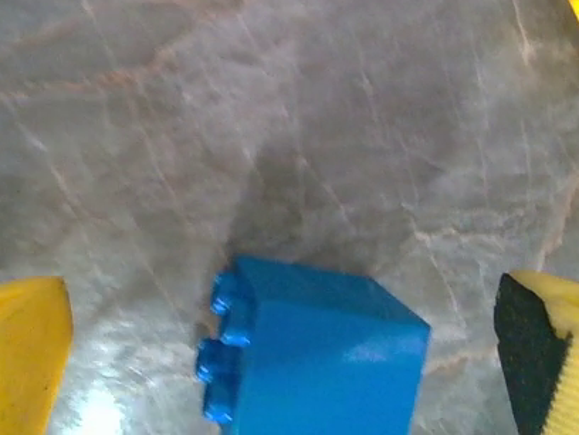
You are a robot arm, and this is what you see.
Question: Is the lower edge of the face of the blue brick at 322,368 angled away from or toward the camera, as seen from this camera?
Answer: Away from the camera

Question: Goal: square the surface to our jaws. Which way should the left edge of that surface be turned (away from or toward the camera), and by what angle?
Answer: Turn it 14° away from the camera

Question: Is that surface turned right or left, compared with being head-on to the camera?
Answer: Right

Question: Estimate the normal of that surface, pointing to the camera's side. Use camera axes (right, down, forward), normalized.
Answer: x=0.25, y=0.21, z=-0.95

